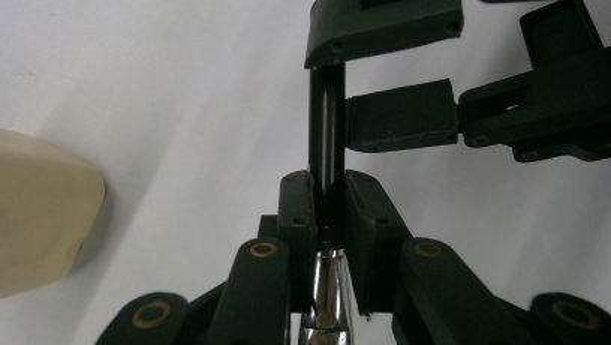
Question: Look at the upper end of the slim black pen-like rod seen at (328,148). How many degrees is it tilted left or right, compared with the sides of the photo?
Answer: 1° right

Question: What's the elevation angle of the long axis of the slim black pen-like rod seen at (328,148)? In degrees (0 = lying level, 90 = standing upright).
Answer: 11°

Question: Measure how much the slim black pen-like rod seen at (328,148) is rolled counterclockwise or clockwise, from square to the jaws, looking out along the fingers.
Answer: 0°

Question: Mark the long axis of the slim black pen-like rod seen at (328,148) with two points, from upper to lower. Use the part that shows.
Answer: (329,65) and (326,227)

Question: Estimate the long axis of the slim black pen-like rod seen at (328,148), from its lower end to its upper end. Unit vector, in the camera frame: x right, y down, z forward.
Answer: [0.01, -1.00, -0.08]

